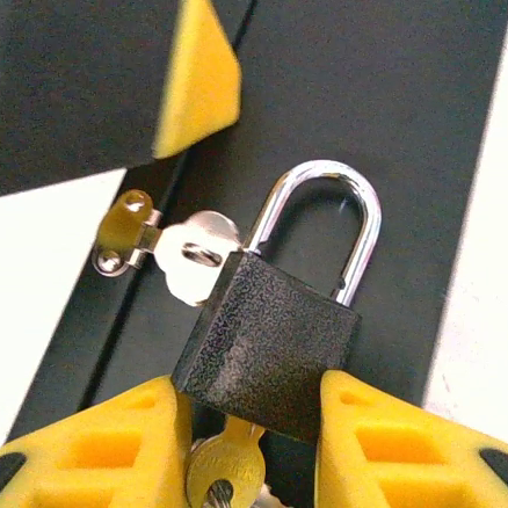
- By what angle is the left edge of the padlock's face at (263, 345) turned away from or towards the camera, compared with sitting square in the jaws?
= Towards by 20 degrees.
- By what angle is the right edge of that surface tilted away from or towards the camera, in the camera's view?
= Away by 22 degrees.
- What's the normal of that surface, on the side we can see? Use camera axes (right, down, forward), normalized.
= [0.36, -0.09, -0.93]
